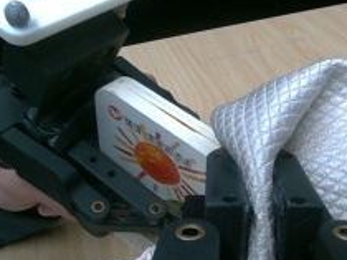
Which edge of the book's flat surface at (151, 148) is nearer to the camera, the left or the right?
Right
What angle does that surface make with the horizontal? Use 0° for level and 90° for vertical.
85 degrees
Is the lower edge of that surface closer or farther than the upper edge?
Farther
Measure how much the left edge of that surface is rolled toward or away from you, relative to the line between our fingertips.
Away by 30 degrees
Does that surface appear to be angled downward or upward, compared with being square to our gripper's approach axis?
Down
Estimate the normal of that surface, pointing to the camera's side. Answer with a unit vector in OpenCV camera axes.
(-0.57, 0.51, -0.65)
